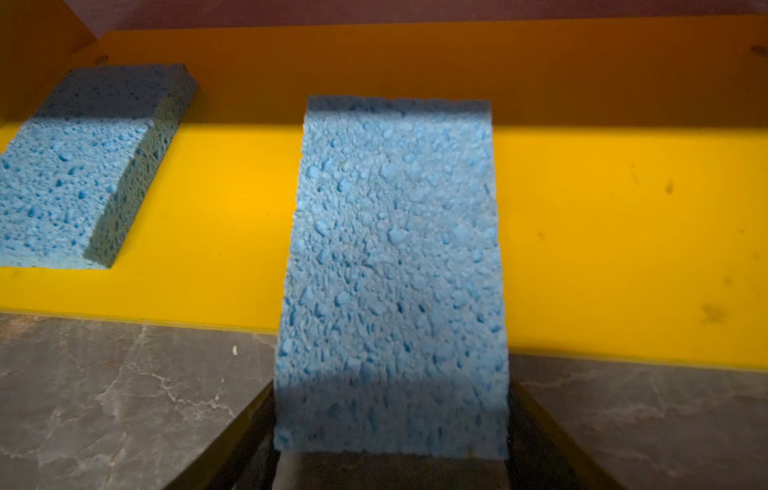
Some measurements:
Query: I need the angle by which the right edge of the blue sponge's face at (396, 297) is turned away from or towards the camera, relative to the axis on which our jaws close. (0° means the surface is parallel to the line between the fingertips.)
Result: 2 degrees towards
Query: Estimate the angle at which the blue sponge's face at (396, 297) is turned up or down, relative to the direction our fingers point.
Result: 45 degrees up
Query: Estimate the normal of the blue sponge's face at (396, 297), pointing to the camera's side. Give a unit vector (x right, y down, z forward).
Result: [-0.03, -0.29, -0.96]
